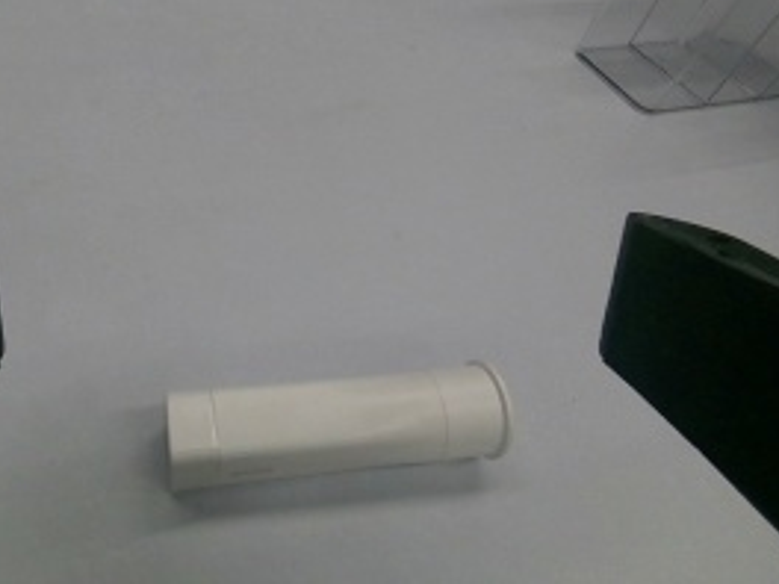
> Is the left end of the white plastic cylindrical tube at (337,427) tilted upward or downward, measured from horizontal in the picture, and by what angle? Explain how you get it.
Ends: left (170,440); right (511,414)
Result: 4 degrees downward
